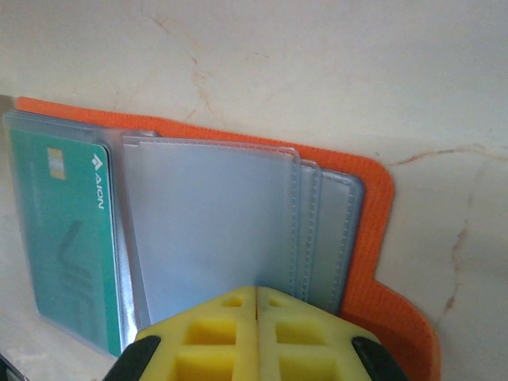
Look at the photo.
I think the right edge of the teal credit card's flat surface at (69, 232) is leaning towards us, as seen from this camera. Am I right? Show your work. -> Normal (right, down, forward): (-0.46, 0.26, -0.85)
Result: yes
